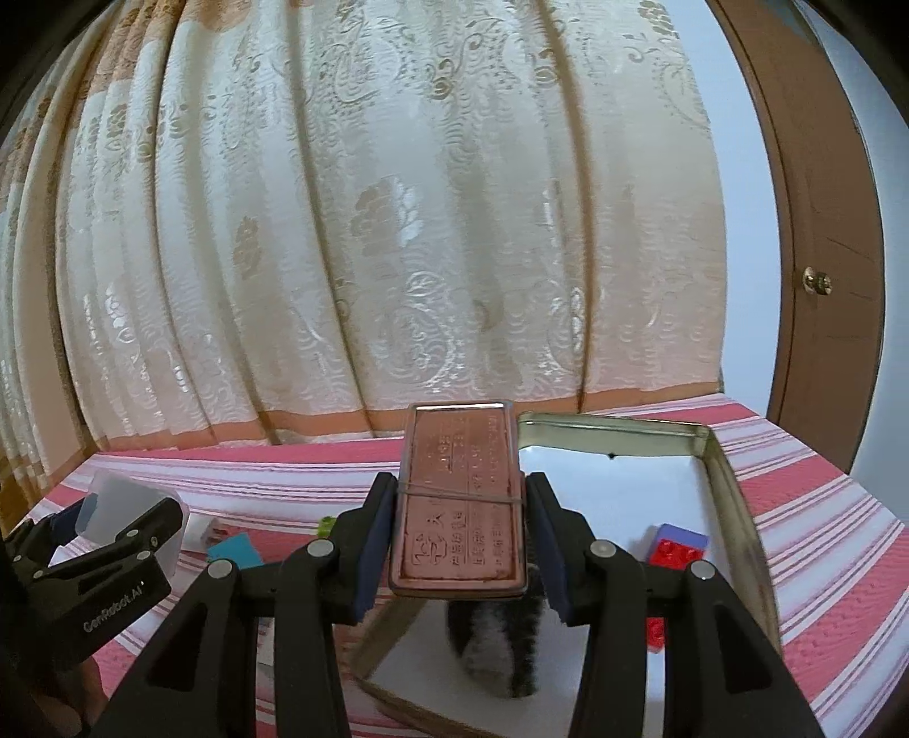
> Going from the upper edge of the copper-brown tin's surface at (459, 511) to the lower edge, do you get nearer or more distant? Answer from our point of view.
nearer
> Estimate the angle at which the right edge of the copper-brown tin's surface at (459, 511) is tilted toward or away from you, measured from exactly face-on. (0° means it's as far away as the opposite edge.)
toward by 4 degrees
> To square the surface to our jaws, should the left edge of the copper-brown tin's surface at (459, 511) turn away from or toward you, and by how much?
turn it toward me by 4 degrees
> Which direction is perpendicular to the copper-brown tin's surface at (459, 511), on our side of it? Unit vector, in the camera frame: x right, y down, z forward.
x=-0.07, y=-0.73, z=-0.68
